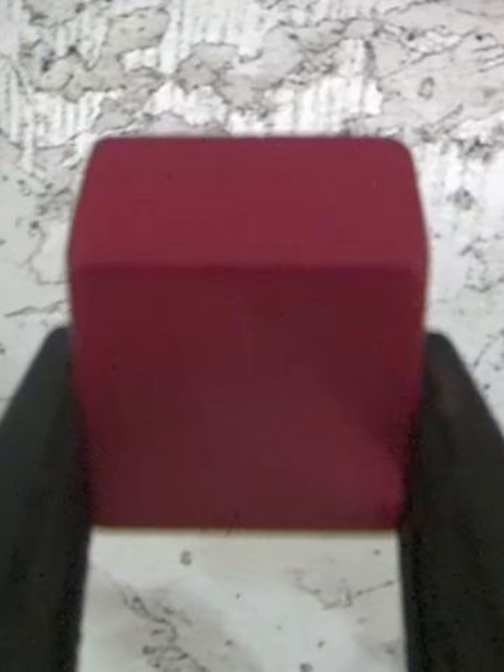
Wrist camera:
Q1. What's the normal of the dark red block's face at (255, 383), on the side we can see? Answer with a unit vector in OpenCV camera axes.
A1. (-0.01, 0.69, -0.72)

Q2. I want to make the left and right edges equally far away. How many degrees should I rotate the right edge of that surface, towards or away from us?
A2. turn it 1 deg away from us

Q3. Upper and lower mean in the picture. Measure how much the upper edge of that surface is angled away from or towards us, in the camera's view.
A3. 46 deg towards

